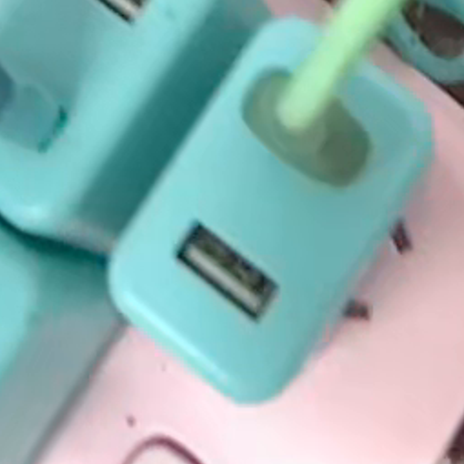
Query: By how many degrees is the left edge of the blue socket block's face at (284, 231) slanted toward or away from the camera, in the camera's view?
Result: Away from the camera by 6°
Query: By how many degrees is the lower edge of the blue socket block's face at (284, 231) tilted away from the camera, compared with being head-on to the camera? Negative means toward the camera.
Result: -1
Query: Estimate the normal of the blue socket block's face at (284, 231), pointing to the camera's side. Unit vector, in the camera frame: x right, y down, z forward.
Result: (-0.15, -0.02, -0.99)
